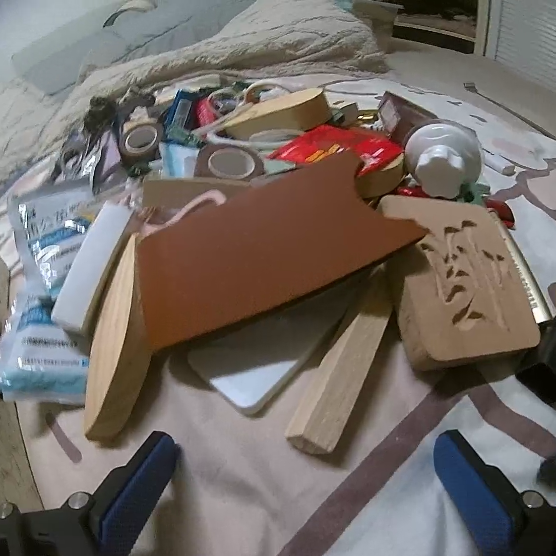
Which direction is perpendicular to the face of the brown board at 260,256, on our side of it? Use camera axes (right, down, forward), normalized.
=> [-0.19, -0.38, -0.90]
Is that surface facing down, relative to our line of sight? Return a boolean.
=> false
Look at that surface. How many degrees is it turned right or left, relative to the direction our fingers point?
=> left by 8°
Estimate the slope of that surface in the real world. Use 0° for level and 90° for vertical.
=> 19°
